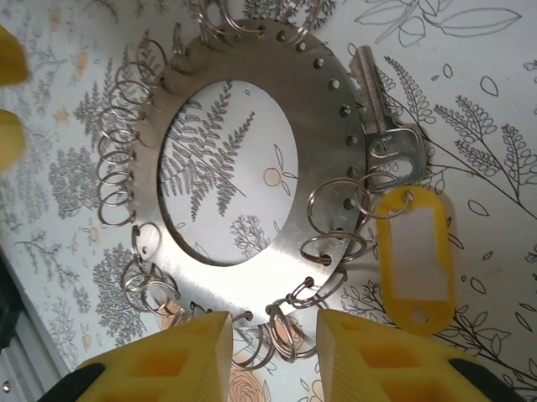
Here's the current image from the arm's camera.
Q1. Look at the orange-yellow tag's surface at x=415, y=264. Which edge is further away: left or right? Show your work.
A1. Normal (right, down, forward): x=-0.53, y=-0.01, z=-0.85
Result: the left edge

